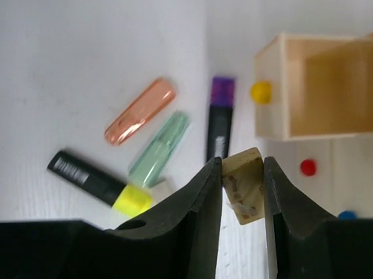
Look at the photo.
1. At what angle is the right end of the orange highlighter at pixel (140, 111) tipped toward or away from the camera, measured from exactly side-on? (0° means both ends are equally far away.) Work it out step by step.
Ends: right (169, 82); left (108, 142)
Axis, left to right (right, down, forward): x=0.69, y=-0.73, z=-0.02
Result: Toward the camera by 3 deg
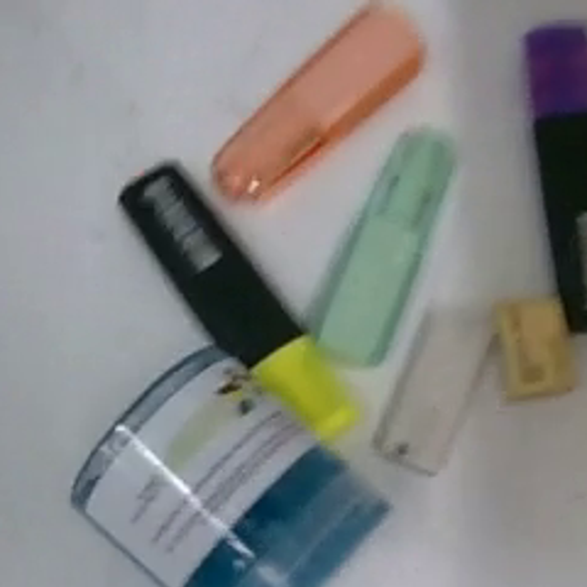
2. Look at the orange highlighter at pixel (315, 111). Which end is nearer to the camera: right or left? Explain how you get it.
Ends: right (415, 28); left (221, 190)
Axis, left to right (right, down, forward): x=0.75, y=-0.63, z=0.20
Result: The left end
